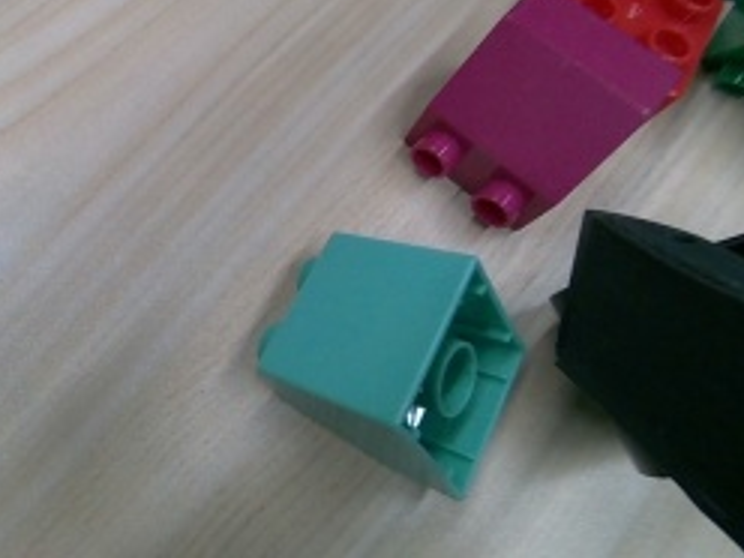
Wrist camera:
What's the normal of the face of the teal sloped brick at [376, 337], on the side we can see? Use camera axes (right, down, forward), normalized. (-0.36, -0.54, -0.76)
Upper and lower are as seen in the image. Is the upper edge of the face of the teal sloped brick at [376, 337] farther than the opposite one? yes
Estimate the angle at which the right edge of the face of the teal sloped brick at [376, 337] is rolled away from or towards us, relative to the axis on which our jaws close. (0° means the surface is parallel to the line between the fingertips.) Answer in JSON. {"direction": "towards", "degrees": 33}
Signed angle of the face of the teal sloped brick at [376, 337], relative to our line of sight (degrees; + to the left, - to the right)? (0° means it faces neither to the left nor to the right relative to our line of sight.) 23
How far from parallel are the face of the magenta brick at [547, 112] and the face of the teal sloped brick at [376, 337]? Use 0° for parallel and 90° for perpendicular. 51 deg
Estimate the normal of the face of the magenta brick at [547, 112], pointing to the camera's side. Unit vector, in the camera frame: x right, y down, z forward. (-0.23, 0.31, -0.92)
